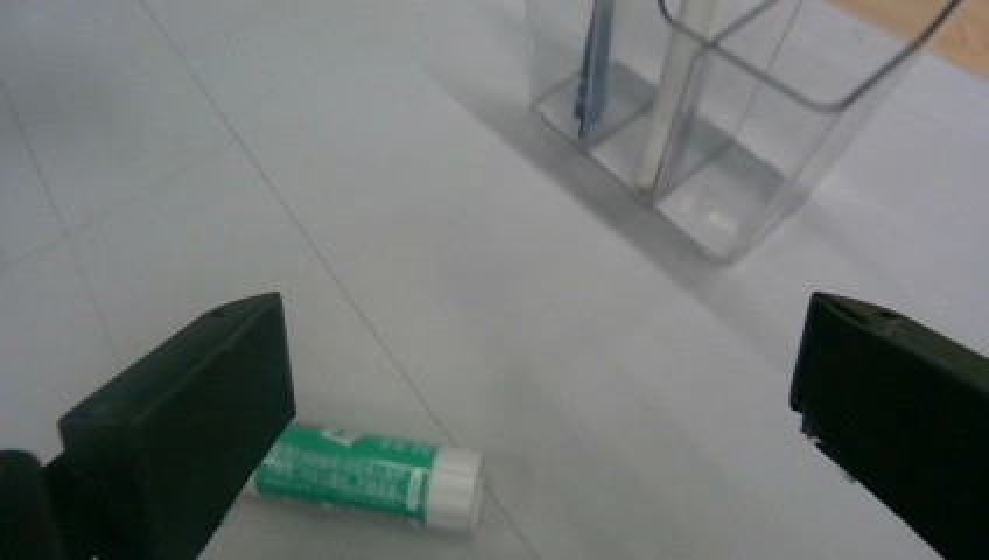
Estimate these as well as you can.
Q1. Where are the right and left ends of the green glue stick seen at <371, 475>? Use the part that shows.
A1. <481, 494> and <254, 454>

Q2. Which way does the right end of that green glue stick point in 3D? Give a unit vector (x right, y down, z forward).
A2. (0.99, 0.11, -0.13)

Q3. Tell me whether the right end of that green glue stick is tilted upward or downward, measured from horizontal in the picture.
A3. down

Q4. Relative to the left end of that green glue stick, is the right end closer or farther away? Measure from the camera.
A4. closer

